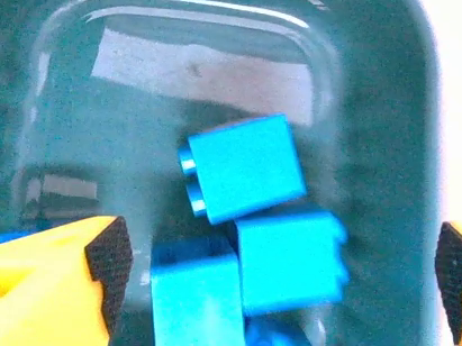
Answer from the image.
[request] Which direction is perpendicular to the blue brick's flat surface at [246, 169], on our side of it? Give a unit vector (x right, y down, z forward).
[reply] x=0.12, y=0.09, z=-0.99
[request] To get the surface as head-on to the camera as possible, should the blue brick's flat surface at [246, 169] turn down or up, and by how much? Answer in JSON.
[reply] {"turn": "up", "degrees": 5}
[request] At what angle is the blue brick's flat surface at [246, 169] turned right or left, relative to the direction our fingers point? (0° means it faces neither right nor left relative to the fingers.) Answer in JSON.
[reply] {"direction": "right", "degrees": 16}
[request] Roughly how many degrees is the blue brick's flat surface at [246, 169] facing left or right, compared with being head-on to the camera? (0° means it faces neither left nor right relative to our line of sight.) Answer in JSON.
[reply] {"direction": "right", "degrees": 9}
